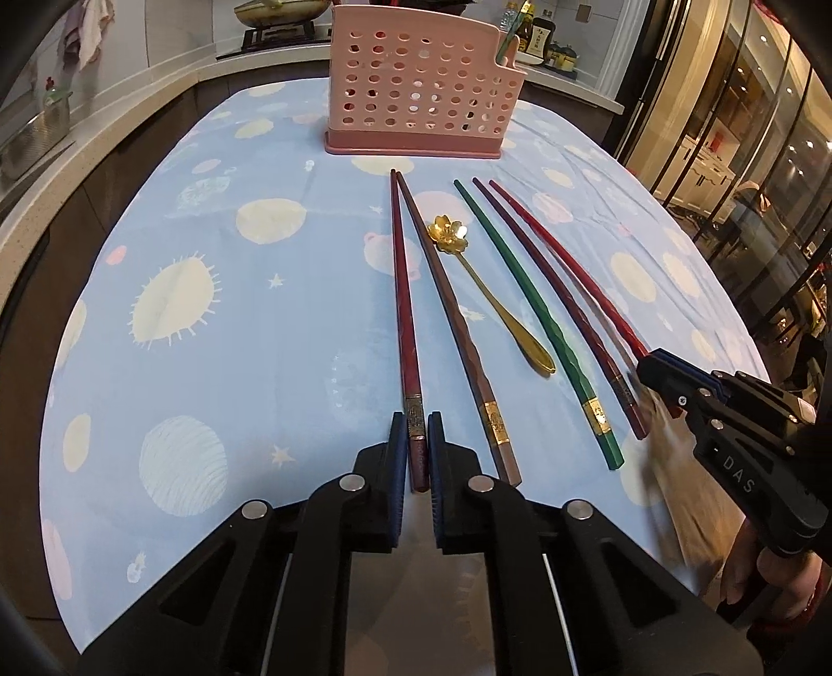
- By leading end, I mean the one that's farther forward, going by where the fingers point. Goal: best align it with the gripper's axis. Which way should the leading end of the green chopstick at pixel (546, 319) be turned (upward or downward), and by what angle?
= turn it 44° down
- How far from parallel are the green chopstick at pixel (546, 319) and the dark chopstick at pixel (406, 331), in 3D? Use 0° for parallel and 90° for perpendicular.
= 11°
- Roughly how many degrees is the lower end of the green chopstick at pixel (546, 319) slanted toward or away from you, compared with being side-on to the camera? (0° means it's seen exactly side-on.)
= 30° toward
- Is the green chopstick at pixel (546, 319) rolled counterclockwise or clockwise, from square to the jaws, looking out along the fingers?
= CCW
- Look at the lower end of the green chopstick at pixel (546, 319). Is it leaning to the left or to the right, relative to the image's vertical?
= right
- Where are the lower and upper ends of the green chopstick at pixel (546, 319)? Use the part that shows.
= (617, 468) and (455, 180)
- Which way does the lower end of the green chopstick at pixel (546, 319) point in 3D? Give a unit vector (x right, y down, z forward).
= (0.28, 0.82, -0.49)
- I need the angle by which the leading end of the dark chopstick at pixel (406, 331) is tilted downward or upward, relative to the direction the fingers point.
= 42° up
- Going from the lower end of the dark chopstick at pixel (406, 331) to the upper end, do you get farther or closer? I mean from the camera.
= farther
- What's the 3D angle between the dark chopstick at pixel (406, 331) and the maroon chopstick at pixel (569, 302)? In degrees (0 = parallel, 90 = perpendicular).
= 15°
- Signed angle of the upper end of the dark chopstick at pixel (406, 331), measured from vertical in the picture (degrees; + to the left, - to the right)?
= 5
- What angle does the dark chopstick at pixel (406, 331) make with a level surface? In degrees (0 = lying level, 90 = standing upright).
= 1°
